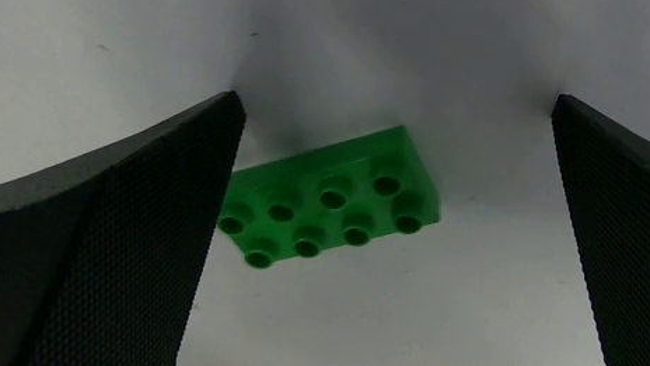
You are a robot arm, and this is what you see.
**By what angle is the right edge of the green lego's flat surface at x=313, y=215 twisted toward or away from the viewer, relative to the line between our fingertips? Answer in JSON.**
{"direction": "away", "degrees": 1}

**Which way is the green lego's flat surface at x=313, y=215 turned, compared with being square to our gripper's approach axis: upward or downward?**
up

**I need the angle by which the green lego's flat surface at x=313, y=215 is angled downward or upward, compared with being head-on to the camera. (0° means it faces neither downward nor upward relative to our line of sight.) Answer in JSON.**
{"direction": "down", "degrees": 47}

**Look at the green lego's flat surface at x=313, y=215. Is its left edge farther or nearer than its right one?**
farther

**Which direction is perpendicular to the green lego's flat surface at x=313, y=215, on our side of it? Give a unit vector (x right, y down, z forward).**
(-0.12, 0.69, -0.71)

